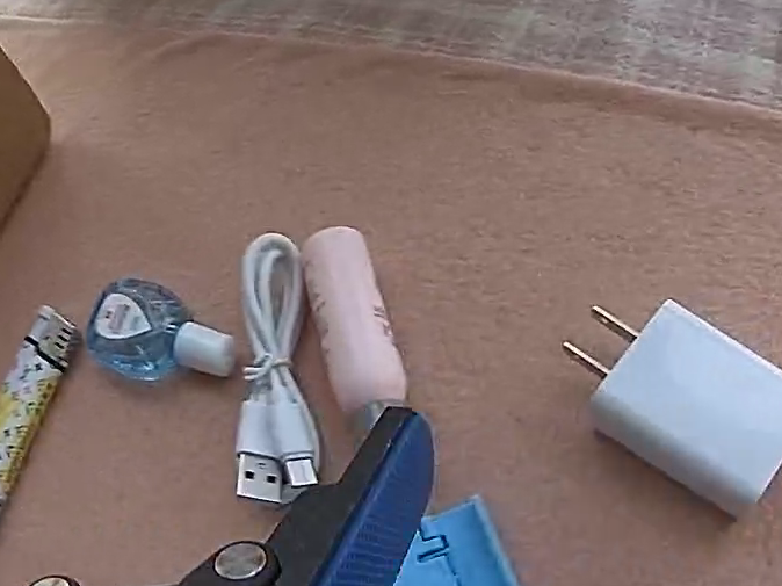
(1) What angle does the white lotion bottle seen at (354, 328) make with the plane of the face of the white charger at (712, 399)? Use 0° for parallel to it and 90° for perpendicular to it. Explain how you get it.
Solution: Ends: lower (385, 427); upper (327, 228)
Axis, upper to lower (right, down, forward): (0.27, 0.85, -0.45)
Other normal: (-0.27, -0.46, -0.85)
Result: 4 deg
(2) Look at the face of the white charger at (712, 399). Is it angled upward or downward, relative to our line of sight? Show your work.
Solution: Normal (right, down, forward): (-0.27, -0.46, -0.85)
Result: Up
